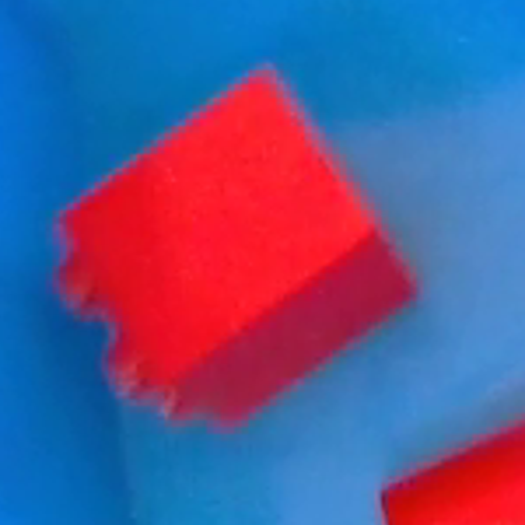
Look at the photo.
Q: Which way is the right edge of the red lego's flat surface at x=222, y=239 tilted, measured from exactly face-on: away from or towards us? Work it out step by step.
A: Normal (right, down, forward): [-0.27, -0.27, -0.92]
Result: towards
